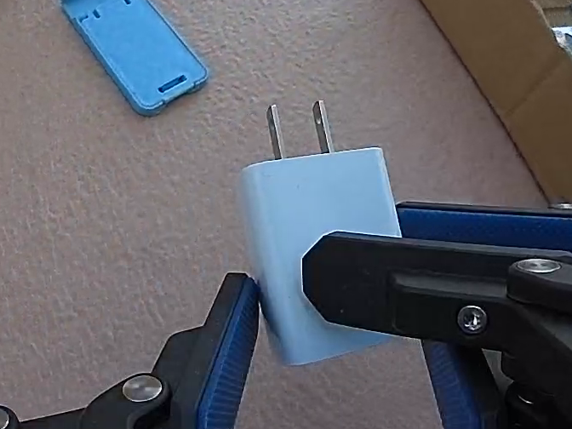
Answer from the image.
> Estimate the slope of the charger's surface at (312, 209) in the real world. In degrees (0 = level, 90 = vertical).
12°
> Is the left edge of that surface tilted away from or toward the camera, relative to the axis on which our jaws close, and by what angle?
13° toward
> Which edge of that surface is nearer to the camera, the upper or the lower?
Lower
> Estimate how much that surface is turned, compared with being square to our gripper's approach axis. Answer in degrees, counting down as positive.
-34
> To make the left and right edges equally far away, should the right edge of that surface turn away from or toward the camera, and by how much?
Turn it 11° toward the camera
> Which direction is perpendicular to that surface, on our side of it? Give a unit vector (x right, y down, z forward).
x=0.14, y=-0.19, z=-0.97
